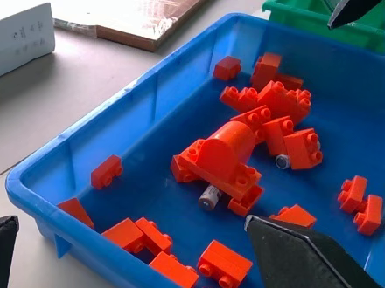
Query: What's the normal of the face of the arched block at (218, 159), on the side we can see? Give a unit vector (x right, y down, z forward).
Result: x=-0.43, y=0.41, z=-0.80
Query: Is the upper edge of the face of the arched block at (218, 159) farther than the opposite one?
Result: no
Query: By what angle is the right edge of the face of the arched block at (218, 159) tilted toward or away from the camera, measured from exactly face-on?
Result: toward by 25°
